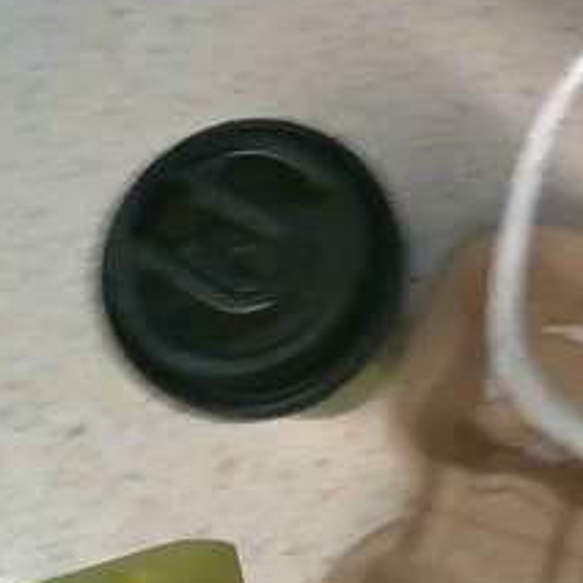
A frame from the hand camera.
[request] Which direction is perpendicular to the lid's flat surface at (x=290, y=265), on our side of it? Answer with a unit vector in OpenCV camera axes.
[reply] (-0.22, -0.26, -0.94)
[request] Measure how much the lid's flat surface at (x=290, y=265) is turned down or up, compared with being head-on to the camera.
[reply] 17° up
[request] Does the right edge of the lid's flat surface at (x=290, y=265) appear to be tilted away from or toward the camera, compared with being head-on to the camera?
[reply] toward
